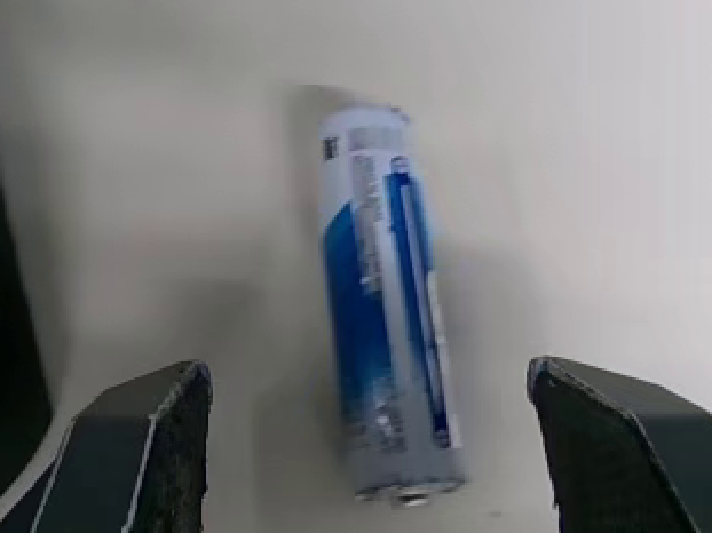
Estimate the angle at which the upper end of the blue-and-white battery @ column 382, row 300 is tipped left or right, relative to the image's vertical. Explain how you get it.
Ends: upper column 355, row 98; lower column 409, row 500
Result: 8 degrees left.
